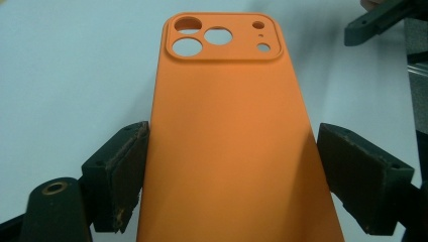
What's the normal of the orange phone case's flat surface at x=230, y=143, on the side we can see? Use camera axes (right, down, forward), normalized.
(0.05, -0.48, -0.88)

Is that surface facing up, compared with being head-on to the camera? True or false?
true

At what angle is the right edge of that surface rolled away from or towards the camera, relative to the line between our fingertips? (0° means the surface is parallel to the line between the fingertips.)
3 degrees away

